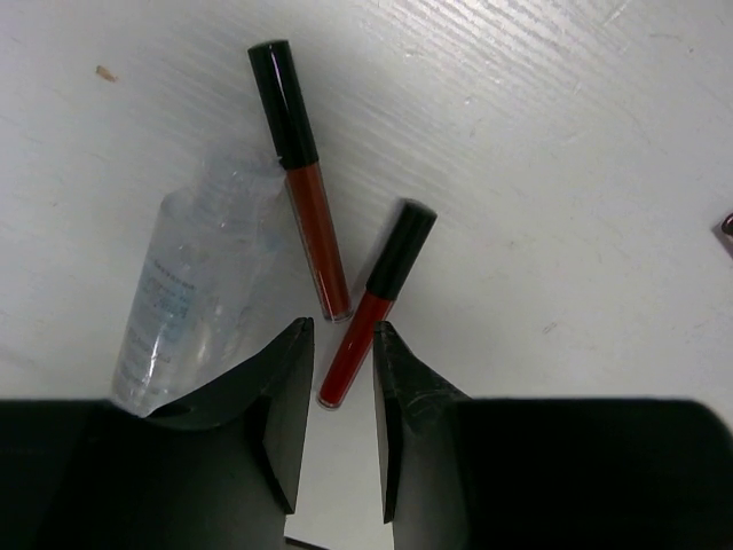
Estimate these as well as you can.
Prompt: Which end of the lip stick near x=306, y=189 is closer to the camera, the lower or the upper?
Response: the upper end

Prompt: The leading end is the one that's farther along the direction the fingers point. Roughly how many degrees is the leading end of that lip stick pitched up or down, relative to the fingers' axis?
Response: 71° up

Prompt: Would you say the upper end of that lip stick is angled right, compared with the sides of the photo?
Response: no

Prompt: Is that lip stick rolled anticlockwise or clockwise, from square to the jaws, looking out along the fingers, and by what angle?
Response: 11° anticlockwise

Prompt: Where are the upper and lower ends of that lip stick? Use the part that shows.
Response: x=268, y=41 and x=340, y=320

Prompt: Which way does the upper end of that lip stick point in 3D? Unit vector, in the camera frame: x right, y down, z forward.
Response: (-0.18, -0.85, -0.50)

